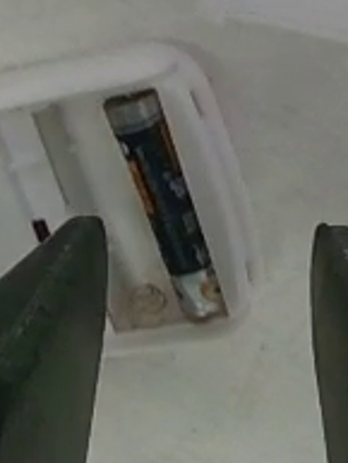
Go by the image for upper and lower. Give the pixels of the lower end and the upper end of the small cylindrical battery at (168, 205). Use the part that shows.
(208, 319) and (129, 92)

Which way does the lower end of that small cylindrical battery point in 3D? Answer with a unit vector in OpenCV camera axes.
[0.29, 0.83, 0.47]

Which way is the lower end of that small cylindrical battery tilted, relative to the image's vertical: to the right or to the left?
To the right.

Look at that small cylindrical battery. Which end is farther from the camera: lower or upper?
The lower end.

